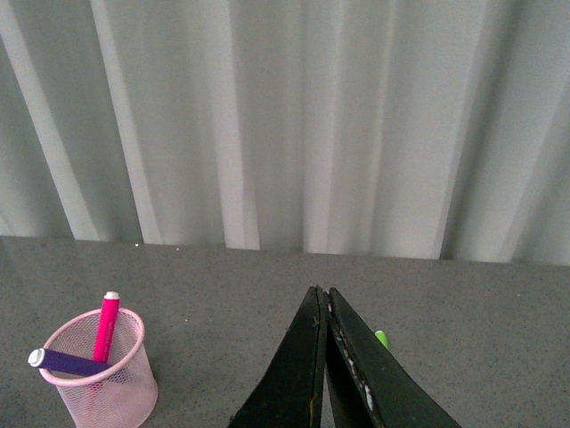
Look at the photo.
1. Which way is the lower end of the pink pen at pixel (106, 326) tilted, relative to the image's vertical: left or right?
Left.
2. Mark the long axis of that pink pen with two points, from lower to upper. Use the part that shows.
(99, 363) and (113, 291)
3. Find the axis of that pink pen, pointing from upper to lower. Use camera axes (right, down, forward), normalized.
[-0.15, 0.98, -0.11]
